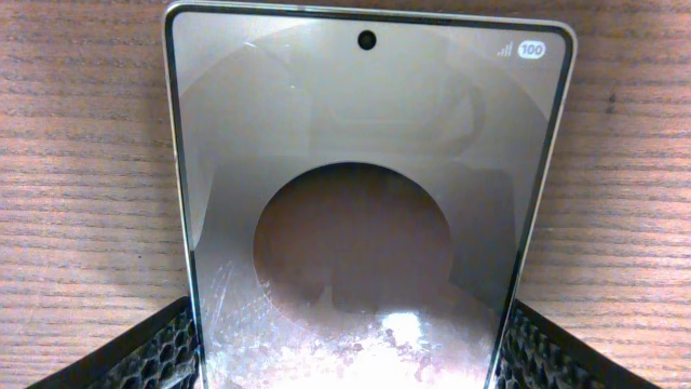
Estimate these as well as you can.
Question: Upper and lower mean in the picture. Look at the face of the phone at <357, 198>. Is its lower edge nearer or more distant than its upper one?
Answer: More distant

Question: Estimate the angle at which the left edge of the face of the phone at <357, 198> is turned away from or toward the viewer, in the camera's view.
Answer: 2° toward the viewer

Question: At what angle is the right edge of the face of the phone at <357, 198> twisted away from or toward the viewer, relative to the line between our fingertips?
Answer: 1° away from the viewer

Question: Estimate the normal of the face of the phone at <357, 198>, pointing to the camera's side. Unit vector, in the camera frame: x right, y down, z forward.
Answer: (0.00, 0.33, -0.95)

